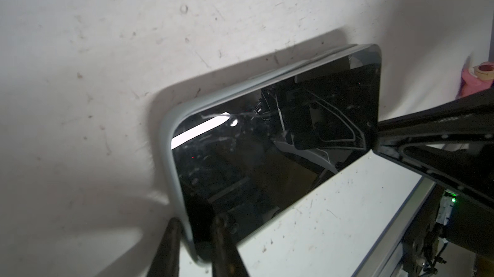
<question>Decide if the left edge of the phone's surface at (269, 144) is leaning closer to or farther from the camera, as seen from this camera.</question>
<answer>closer</answer>
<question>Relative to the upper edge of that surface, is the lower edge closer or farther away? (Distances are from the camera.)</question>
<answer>farther away</answer>
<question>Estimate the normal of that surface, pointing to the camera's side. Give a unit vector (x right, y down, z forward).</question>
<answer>(0.63, 0.27, -0.73)</answer>
